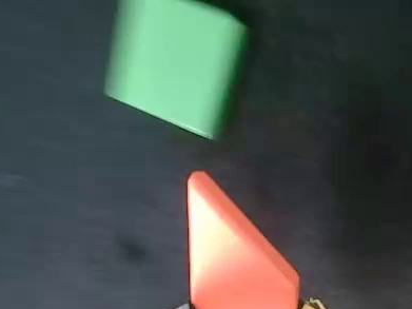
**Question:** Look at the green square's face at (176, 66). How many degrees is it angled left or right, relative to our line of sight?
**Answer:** Left by 21°

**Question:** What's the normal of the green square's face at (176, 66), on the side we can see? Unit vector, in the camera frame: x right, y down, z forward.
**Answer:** [-0.31, 0.17, -0.94]

